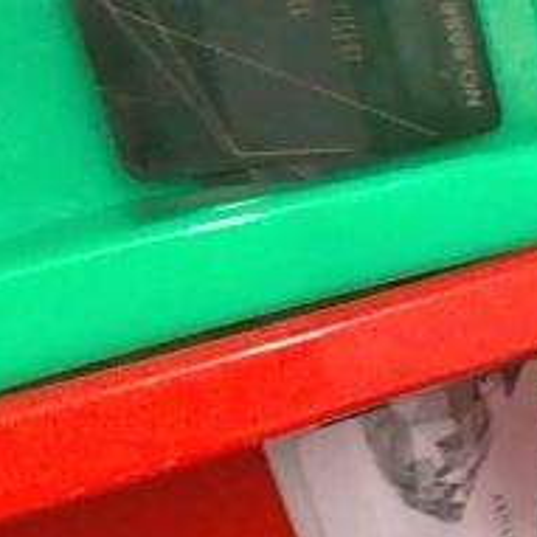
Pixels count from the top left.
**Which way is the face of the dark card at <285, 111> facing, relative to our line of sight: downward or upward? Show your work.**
Normal (right, down, forward): [0.19, -0.10, -0.98]
Result: Up

